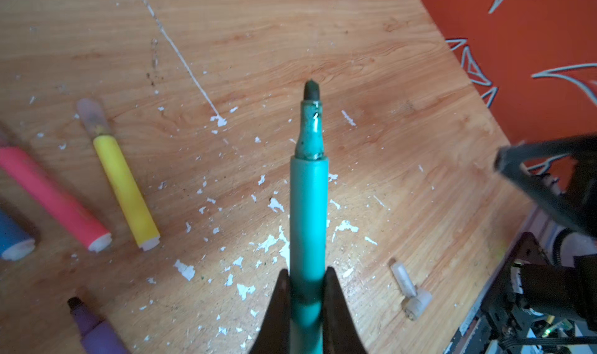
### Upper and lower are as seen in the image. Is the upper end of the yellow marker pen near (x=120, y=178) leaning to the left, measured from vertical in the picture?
Yes.

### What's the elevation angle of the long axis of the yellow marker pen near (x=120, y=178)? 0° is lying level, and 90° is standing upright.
1°.

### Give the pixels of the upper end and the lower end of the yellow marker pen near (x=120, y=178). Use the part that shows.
(x=85, y=98) and (x=152, y=248)

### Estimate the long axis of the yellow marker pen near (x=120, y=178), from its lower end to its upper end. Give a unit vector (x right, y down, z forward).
(-0.51, -0.86, 0.06)

